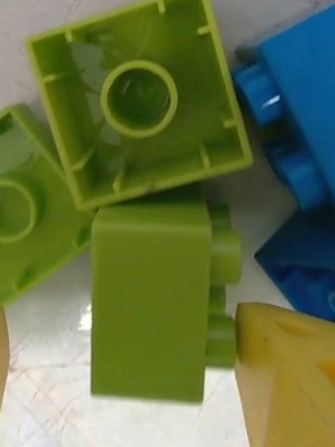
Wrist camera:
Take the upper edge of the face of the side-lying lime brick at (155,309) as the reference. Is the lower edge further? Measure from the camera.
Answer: Yes
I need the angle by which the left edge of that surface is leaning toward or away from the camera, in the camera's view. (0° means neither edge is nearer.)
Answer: Away by 3°
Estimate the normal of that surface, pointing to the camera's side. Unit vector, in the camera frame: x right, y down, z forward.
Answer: [-0.02, 0.31, -0.95]
